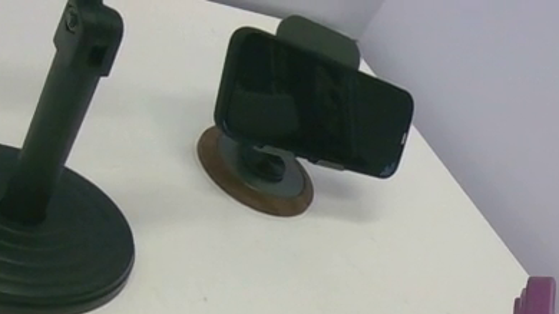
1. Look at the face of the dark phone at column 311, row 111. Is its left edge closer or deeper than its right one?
closer
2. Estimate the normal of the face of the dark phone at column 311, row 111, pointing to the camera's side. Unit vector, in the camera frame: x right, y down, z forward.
(0.40, 0.22, -0.89)
